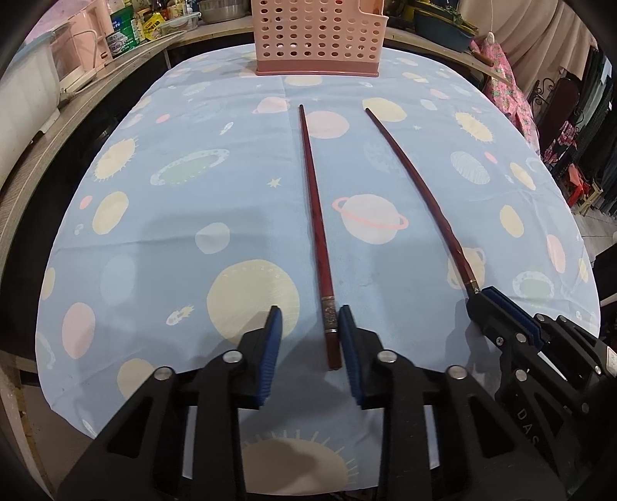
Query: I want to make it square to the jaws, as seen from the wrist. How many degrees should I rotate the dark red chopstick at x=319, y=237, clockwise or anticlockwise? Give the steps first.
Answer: Ends: upper x=300, y=105; lower x=336, y=369
Axis, lower to upper (right, down, forward): [-0.09, -0.89, 0.44]
Fingers: [-0.01, -0.27, 0.96]
Result: Turn it 7° clockwise.
